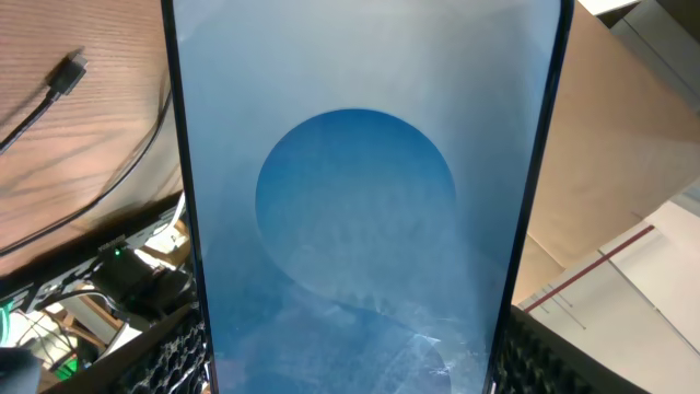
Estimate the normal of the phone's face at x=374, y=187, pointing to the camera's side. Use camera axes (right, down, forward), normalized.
[-0.03, 0.33, -0.95]

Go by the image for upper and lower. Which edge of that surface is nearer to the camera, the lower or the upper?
Upper.

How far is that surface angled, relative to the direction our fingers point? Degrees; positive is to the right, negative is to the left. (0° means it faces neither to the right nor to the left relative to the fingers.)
-1

